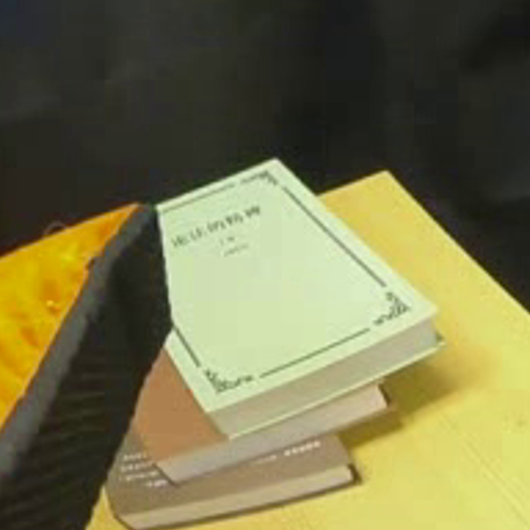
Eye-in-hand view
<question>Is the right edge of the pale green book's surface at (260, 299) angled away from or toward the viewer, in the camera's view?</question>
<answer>toward the viewer</answer>
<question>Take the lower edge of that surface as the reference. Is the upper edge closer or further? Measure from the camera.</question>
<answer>further</answer>
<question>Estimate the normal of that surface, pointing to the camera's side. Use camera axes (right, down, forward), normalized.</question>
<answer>x=-0.31, y=-0.65, z=-0.69</answer>
